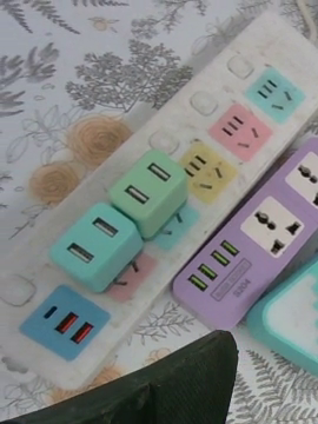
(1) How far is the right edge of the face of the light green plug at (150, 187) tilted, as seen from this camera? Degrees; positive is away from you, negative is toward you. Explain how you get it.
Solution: Normal (right, down, forward): (-0.03, -0.31, -0.95)
Result: -3
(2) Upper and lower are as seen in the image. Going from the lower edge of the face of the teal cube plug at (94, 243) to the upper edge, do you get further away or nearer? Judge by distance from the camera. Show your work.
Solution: Normal (right, down, forward): (-0.05, -0.32, -0.95)
Result: Further away
